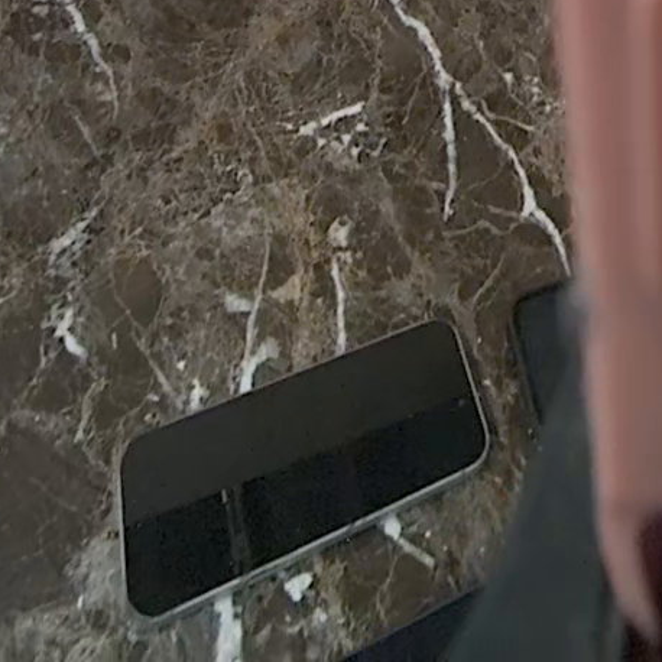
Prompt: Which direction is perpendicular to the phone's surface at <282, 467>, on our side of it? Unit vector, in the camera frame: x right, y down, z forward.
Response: x=-0.05, y=-0.48, z=-0.88

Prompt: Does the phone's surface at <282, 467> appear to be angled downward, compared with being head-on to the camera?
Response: no

